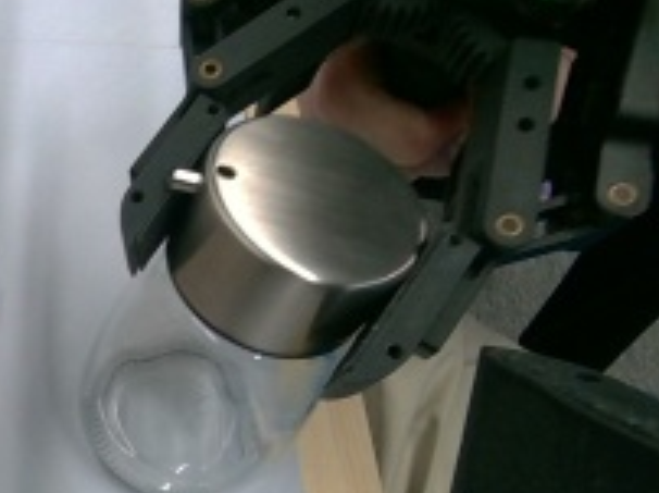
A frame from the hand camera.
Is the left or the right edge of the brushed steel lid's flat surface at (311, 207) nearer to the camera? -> The left edge.
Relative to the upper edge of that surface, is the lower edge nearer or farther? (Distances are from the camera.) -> Nearer.
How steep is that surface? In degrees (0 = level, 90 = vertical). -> 1°.
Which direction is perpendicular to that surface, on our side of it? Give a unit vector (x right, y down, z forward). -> (0.42, -0.61, -0.67)
